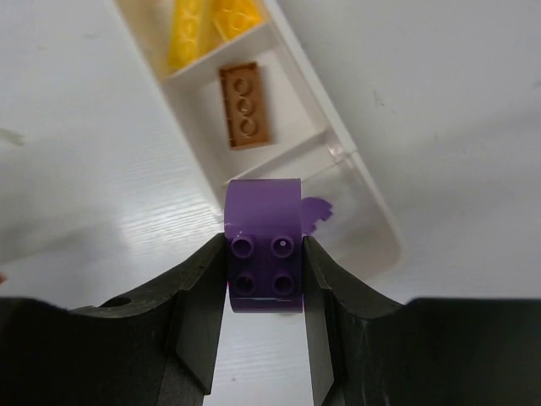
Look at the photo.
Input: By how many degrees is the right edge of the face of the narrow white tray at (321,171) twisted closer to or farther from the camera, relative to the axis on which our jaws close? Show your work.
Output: Normal (right, down, forward): x=-0.11, y=0.04, z=-0.99
Line between the fingertips: x=1.00, y=0.00, z=-0.03
Result: Closer by 5 deg.
